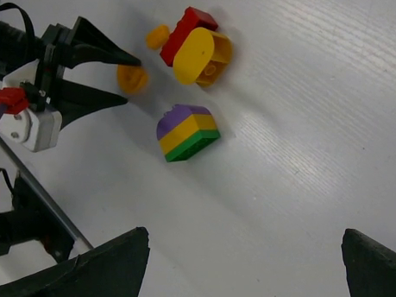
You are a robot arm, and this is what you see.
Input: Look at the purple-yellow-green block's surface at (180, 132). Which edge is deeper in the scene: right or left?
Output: Left.
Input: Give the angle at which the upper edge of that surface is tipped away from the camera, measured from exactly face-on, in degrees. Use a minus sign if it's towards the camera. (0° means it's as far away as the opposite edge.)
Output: -2
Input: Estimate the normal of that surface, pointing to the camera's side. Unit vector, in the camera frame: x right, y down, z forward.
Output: x=-0.67, y=0.06, z=-0.74
